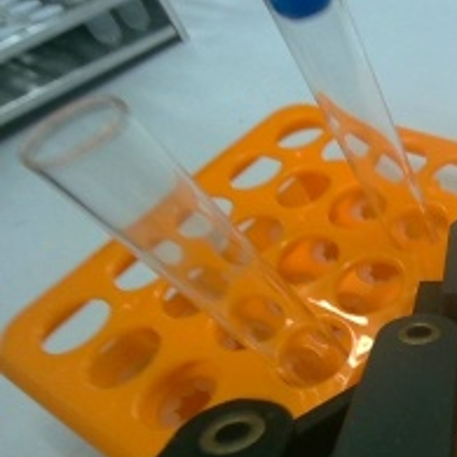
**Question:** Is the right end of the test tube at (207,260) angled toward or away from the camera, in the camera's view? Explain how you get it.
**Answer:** Ends: right (330,377); left (53,113)
Axis, left to right (right, down, forward): x=0.52, y=0.64, z=0.57
Result: away

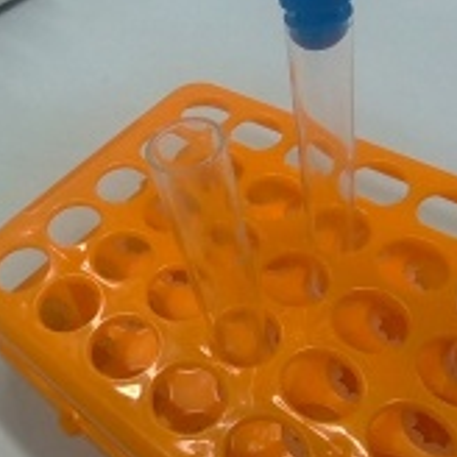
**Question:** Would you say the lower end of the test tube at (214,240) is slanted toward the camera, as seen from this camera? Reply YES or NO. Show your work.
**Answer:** Ends: lower (252,365); upper (178,120)
Axis, upper to lower (right, down, forward): x=0.17, y=0.65, z=0.74
Result: NO

